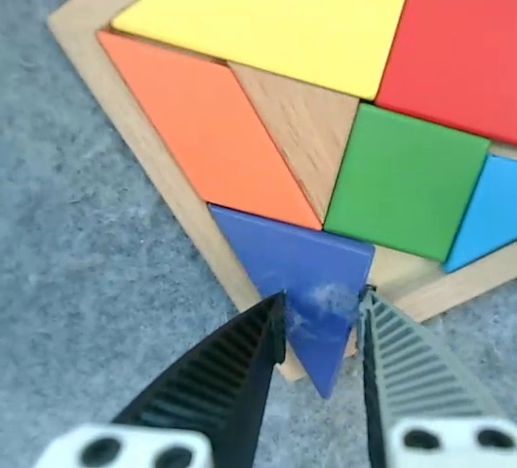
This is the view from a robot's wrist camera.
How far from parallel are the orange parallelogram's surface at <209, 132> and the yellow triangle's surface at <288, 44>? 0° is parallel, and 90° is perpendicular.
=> 0 degrees.
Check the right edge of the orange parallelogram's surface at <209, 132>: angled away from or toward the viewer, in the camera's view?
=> Toward.
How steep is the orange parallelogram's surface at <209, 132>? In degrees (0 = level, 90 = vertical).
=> 1 degree.
